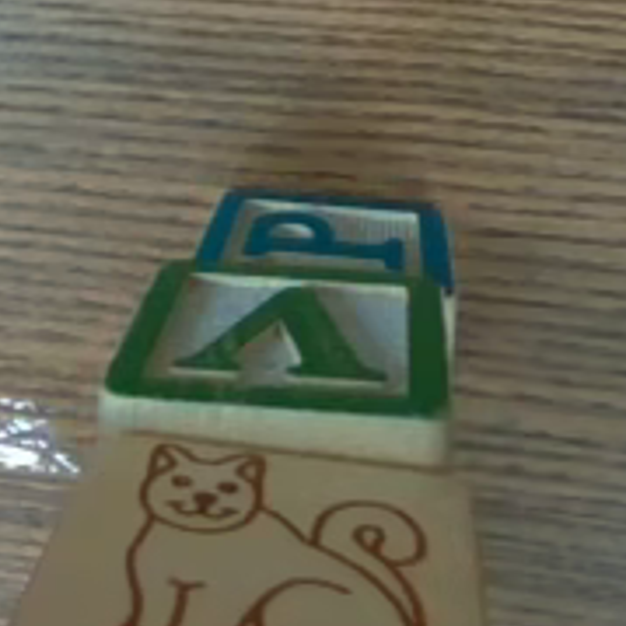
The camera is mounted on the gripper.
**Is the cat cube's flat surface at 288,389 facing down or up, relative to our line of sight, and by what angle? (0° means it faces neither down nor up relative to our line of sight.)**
up by 59 degrees

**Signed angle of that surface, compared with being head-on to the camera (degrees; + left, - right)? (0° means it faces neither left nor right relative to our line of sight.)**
5

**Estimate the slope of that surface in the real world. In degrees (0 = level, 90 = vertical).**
87 degrees

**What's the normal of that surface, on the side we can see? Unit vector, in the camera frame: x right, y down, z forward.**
x=-0.03, y=-0.89, z=-0.45

